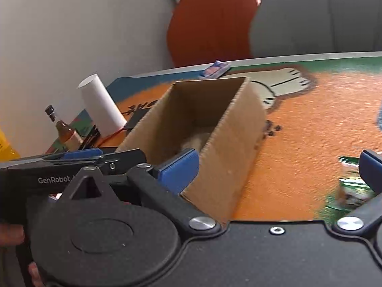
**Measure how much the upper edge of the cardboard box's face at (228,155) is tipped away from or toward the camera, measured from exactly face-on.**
2° toward

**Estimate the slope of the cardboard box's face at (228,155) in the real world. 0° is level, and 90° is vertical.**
85°

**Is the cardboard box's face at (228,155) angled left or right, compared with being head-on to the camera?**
right

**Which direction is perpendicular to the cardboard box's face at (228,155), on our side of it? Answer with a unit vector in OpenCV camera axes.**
x=0.72, y=0.01, z=-0.70

